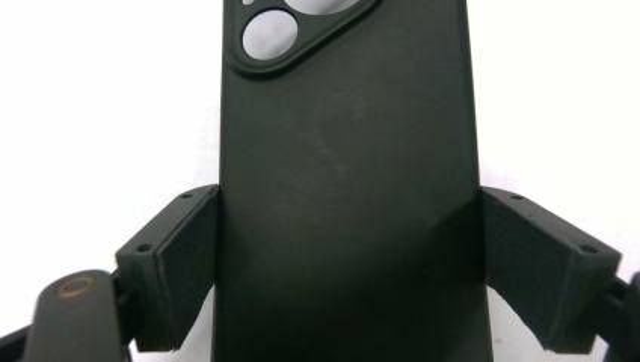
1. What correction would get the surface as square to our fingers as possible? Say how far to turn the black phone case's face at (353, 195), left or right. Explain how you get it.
Normal (right, down, forward): (-0.04, -0.12, -0.99)
Fingers: (0.00, -0.30, 0.95)
Result: turn it 3 degrees right
